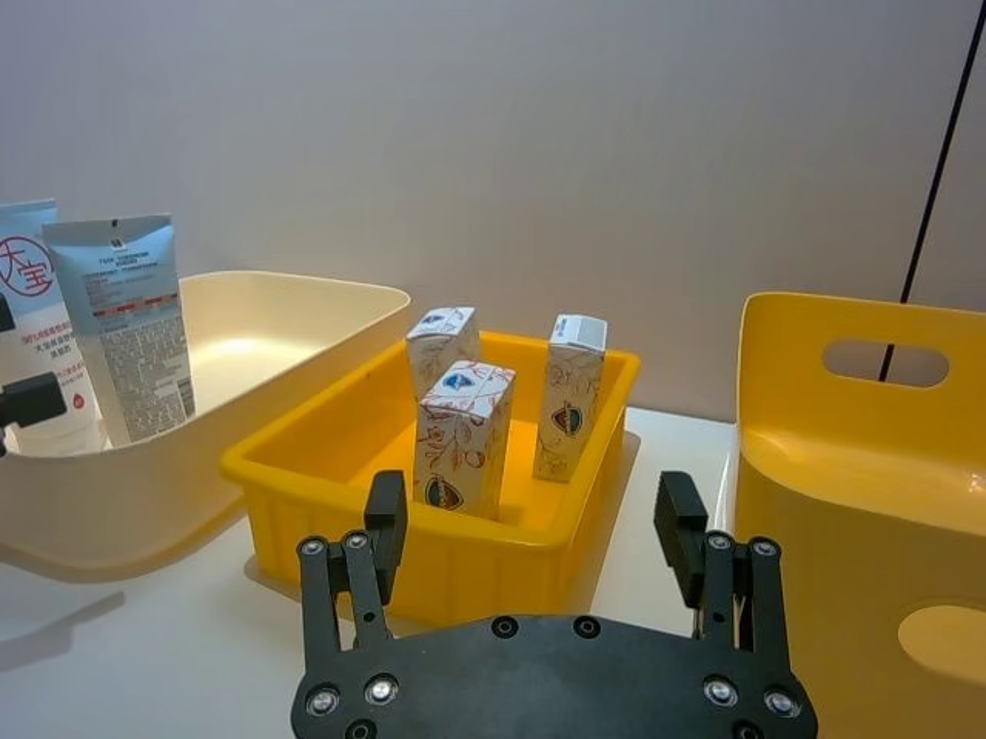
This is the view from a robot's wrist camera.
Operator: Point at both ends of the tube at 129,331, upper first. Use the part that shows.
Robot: 102,218 and 154,439
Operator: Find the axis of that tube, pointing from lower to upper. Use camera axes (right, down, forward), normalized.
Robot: (0.03, -0.91, -0.41)
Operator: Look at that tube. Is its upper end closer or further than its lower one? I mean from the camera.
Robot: Closer.
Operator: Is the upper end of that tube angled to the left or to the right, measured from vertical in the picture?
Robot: Left.
